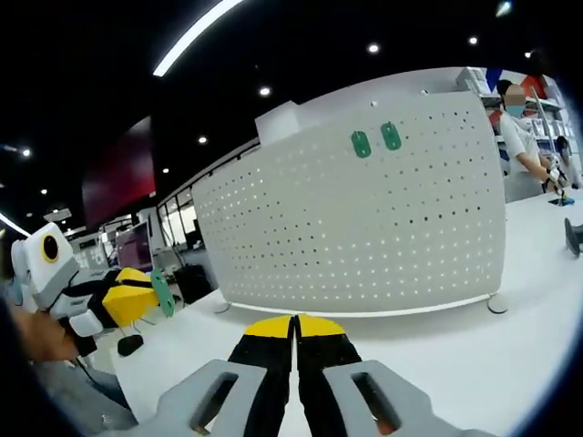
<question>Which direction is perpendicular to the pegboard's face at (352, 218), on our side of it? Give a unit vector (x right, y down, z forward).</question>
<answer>(-0.48, 0.19, -0.85)</answer>
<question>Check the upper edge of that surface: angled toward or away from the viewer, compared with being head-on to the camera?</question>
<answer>toward the viewer</answer>
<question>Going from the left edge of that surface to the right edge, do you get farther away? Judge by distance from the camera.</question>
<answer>no</answer>
